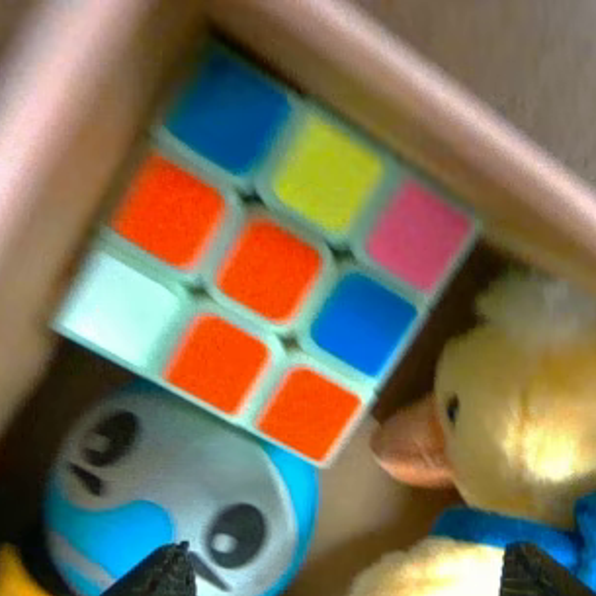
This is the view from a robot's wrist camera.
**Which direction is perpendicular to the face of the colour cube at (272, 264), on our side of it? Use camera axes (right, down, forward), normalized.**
[0.01, 0.16, -0.99]

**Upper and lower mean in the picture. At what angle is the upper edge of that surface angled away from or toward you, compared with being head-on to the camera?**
6° toward me

